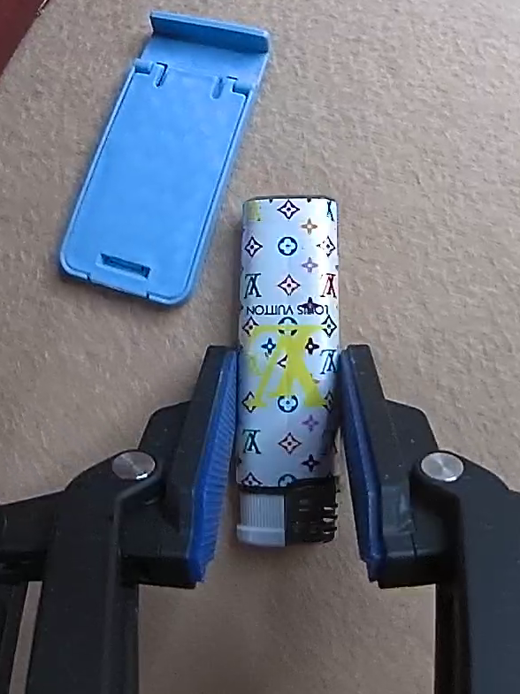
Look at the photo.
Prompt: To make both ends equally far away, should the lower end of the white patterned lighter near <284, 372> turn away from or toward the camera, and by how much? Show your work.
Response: Ends: lower <279, 546>; upper <289, 196>
Axis, upper to lower (right, down, forward): [-0.04, 0.99, -0.16]
Result: Turn it away from the camera by 7 deg

